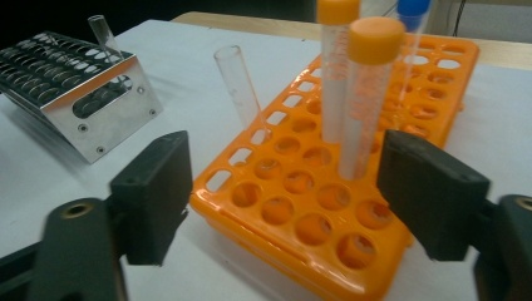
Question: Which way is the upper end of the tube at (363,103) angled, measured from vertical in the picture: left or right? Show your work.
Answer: Ends: upper (378,16); lower (349,180)
Result: Right.

